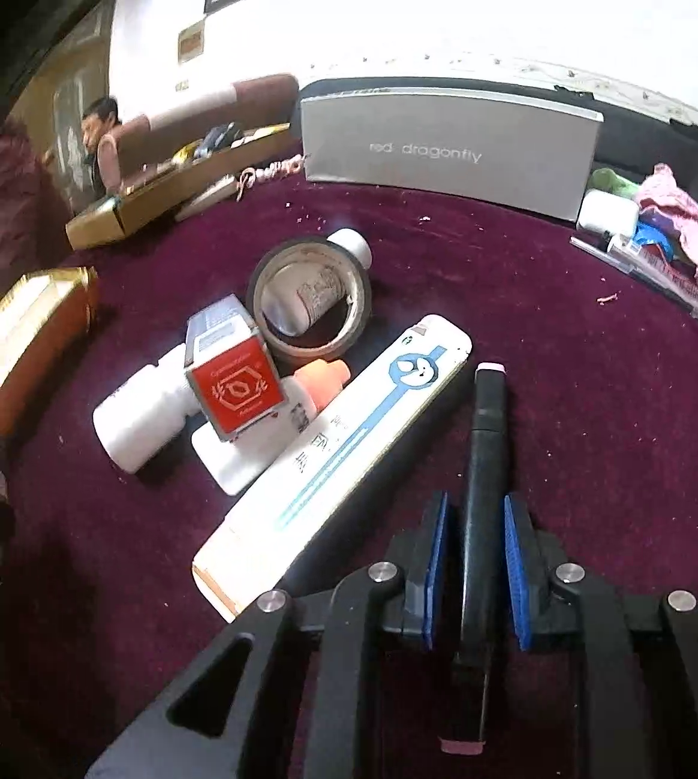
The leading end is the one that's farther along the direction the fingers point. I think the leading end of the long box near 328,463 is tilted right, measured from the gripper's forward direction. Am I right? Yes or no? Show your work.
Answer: Ends: upper 456,325; lower 213,608
Axis, lower to upper (right, down, forward): [0.65, -0.63, 0.43]
Fingers: [0.33, -0.22, 0.92]
Result: Yes.
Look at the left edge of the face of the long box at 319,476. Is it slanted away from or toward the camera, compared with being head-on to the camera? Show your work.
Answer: Normal (right, down, forward): [-0.17, -0.67, -0.72]
Result: Away.
